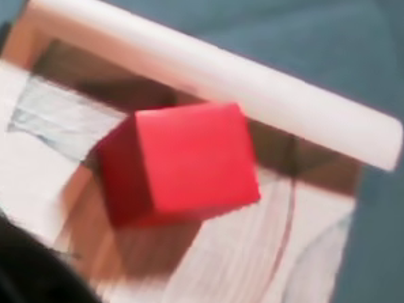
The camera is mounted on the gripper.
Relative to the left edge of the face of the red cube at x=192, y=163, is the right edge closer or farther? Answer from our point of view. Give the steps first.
Normal (right, down, forward): (0.43, -0.19, -0.88)
Result: farther
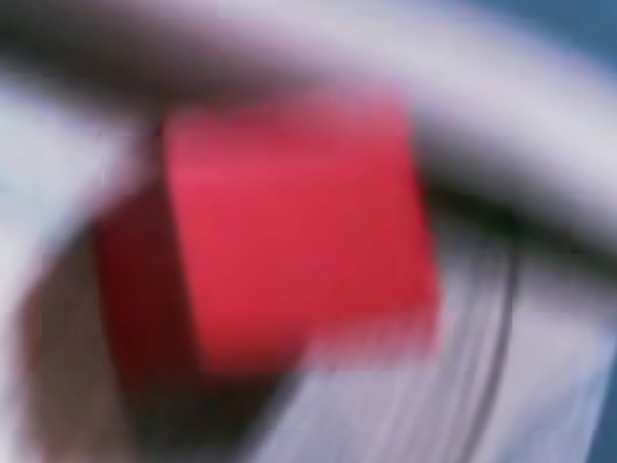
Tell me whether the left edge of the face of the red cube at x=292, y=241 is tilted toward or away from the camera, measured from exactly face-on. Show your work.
Normal (right, down, forward): (0.45, -0.10, -0.89)
Result: toward
